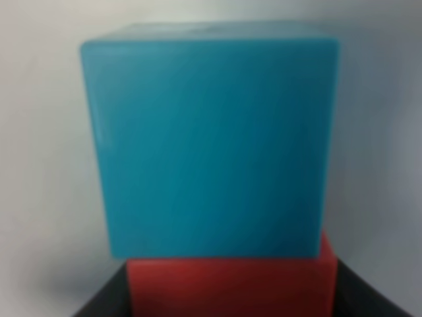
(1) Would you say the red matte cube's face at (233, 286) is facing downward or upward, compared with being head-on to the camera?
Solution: downward
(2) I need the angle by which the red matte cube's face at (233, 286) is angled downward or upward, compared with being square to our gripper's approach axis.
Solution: downward by 1 deg
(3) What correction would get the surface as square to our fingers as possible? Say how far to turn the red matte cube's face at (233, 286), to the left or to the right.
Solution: turn it to the right by 3 deg
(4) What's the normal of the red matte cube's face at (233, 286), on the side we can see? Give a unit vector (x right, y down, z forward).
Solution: (-0.02, 0.41, -0.91)
